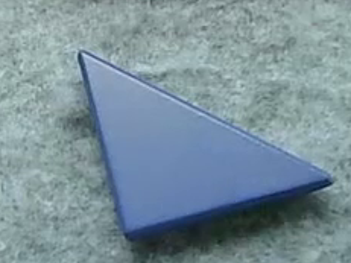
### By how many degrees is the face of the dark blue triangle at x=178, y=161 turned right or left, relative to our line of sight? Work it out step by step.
Normal (right, down, forward): (-0.04, -0.33, -0.94)
Result: 2 degrees left

